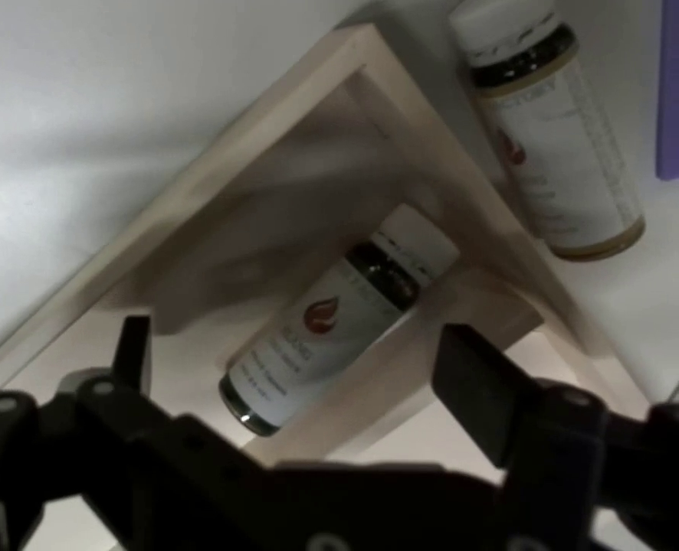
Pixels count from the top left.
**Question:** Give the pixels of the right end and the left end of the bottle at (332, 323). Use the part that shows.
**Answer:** (434, 225) and (235, 416)

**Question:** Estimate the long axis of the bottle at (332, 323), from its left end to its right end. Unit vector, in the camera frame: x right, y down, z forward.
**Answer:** x=0.70, y=-0.71, z=-0.04

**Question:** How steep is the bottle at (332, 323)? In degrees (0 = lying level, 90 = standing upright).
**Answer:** 2°

